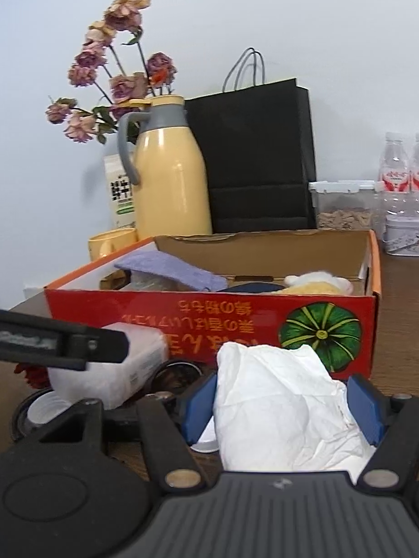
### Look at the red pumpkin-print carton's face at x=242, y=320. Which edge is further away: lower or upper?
lower

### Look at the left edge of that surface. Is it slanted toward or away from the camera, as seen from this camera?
away

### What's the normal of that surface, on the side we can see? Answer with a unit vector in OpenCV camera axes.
(-0.41, 0.36, -0.84)

